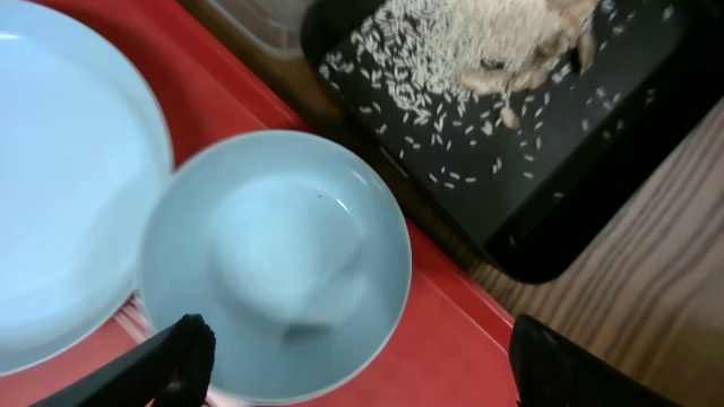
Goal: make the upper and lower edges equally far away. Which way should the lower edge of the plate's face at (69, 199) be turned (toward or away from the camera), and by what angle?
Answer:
turn it away from the camera by 5 degrees
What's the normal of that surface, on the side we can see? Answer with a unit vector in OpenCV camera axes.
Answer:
x=0.09, y=-0.07, z=-0.99
